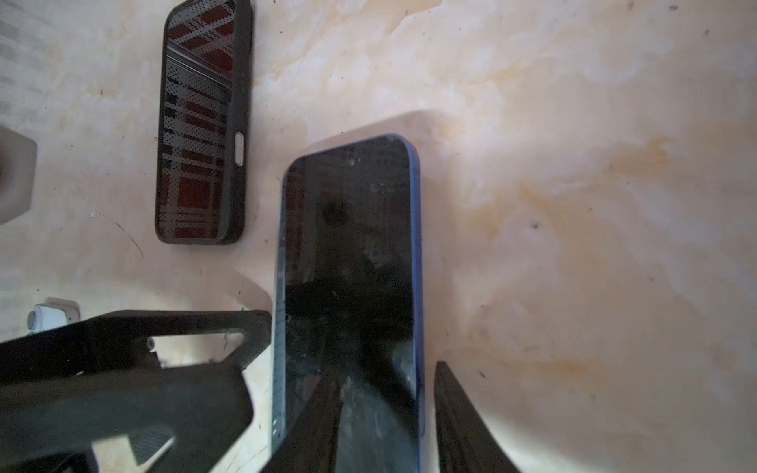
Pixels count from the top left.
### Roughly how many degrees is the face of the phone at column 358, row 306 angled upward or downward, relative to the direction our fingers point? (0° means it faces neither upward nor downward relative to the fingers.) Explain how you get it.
Normal (right, down, forward): x=-0.43, y=-0.08, z=-0.90
Fingers: x=0.01, y=-0.47, z=0.88
Result: Upward by 33°.

